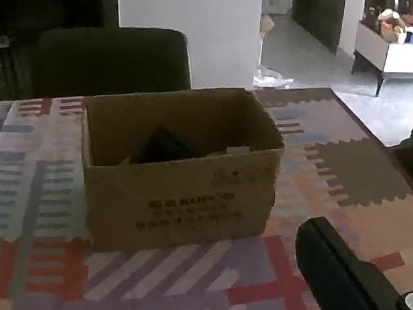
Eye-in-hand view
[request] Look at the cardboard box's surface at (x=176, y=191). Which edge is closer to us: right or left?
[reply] Left.
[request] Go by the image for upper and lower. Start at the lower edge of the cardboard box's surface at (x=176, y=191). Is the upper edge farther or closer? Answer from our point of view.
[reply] Closer.
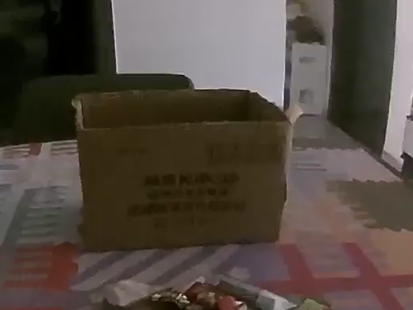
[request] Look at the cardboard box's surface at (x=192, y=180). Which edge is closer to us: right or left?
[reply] Left.
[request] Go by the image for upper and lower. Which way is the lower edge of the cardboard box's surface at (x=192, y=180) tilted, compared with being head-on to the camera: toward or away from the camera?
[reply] Away.
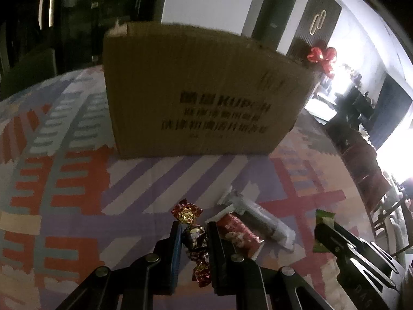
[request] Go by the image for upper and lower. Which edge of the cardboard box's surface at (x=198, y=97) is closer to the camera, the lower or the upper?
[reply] Upper.
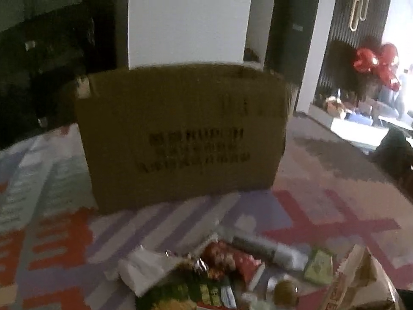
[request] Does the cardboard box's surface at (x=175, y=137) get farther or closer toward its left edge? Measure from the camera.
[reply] Closer.
